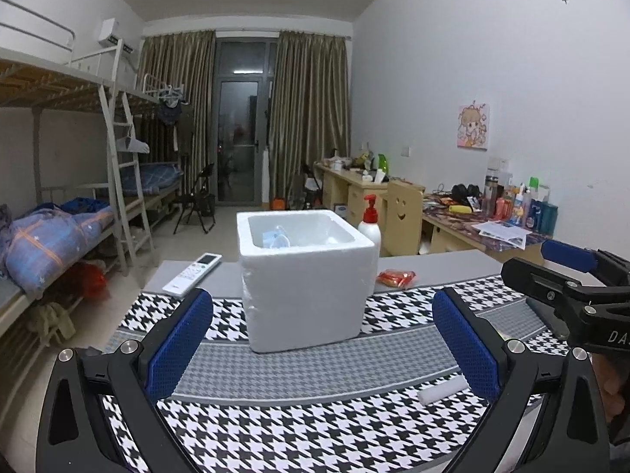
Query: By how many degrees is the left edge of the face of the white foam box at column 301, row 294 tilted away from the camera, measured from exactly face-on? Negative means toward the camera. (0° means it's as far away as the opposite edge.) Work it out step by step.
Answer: Normal (right, down, forward): (0.30, 0.34, -0.89)
Result: -18
